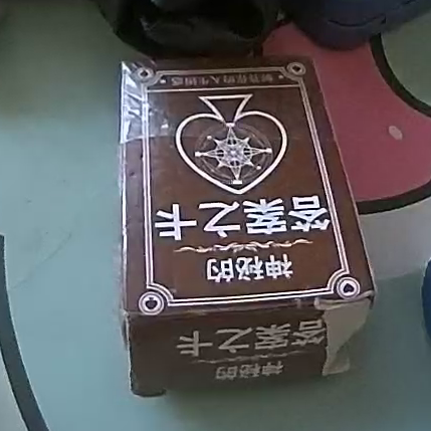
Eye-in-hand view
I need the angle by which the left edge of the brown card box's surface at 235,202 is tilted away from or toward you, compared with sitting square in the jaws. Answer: 2 degrees away
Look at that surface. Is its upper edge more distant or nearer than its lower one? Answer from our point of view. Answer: more distant
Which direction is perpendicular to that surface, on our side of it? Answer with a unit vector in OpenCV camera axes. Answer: x=0.05, y=-0.52, z=-0.85
